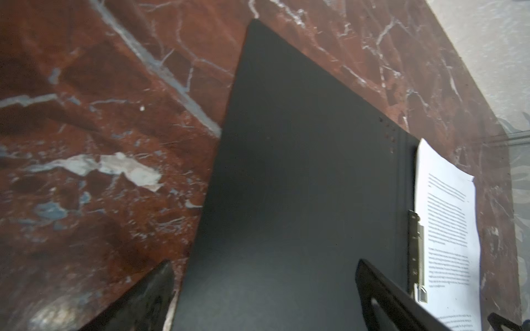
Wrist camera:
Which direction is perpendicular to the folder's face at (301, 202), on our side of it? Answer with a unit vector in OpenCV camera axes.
[0.48, -0.12, -0.87]

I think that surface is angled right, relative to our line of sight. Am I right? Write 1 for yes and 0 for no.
1

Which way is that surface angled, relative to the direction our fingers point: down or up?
Up.

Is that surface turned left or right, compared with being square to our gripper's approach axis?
Right.

